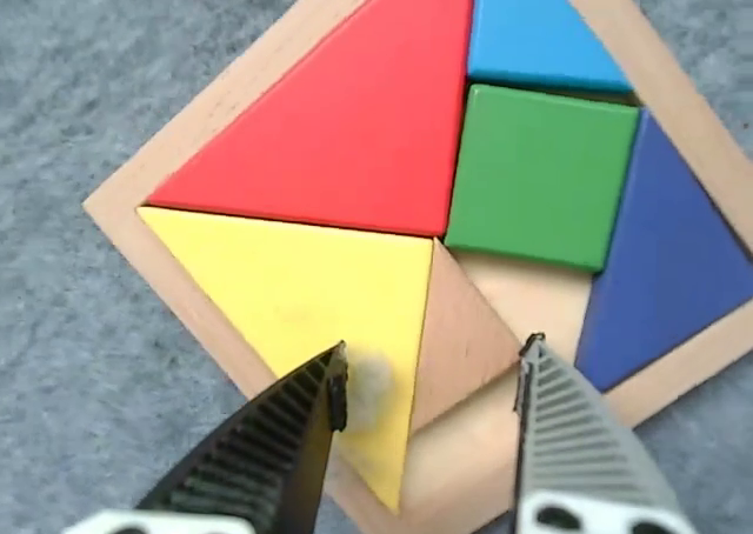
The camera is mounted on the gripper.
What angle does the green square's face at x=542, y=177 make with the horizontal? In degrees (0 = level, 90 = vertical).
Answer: 2°
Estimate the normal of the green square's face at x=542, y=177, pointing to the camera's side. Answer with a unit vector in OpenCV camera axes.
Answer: (-0.06, 0.11, -0.99)
